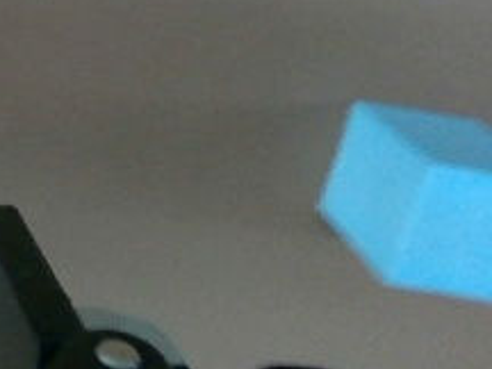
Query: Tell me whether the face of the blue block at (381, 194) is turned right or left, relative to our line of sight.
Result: Left
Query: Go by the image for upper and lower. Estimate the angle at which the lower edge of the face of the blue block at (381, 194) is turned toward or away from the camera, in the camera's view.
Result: 4 degrees toward
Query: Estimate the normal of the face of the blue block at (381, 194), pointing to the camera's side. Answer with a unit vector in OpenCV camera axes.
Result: x=-0.85, y=-0.05, z=-0.53
